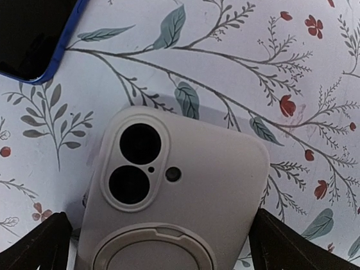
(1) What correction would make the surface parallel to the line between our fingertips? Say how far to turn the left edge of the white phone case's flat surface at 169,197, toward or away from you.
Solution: 0°
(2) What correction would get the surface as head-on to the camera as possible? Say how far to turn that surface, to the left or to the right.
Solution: Turn it left by 3°
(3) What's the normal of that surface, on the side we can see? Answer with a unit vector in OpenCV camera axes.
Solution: [0.11, -0.02, -0.99]
